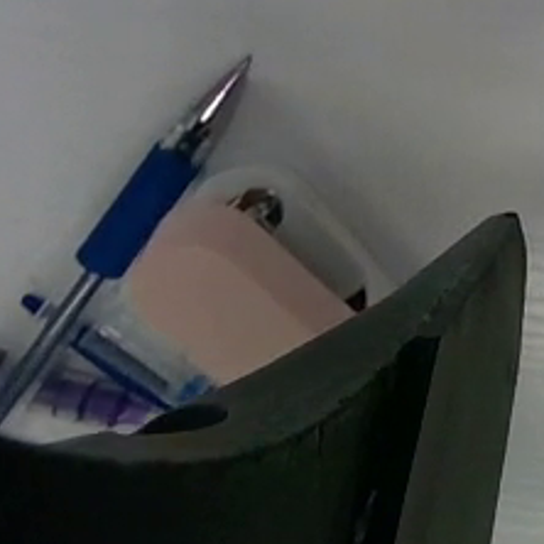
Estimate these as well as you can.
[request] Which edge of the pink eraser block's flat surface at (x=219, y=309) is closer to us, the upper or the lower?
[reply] upper
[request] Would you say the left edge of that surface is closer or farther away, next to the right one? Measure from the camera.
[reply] farther away
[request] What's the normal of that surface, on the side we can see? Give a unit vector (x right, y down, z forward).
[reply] (-0.20, 0.48, -0.85)
